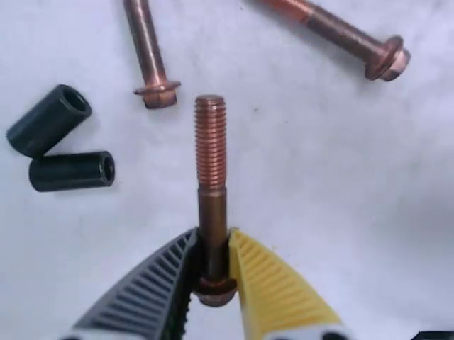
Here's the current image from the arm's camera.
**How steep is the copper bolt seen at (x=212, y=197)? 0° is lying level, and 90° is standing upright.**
13 deg

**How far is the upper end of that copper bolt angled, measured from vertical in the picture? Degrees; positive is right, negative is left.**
-2

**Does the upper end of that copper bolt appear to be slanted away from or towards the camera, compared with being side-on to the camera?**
Towards

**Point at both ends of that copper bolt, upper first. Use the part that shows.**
(x=209, y=95) and (x=216, y=306)

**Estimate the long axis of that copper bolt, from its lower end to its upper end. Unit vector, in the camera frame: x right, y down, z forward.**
x=-0.02, y=-0.97, z=-0.25

